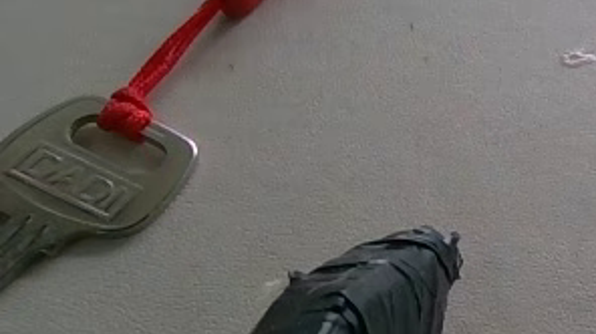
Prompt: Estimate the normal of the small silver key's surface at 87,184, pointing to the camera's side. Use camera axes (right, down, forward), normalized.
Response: x=-0.07, y=-0.64, z=-0.76

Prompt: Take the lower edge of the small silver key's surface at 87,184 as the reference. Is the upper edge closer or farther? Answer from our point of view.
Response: farther

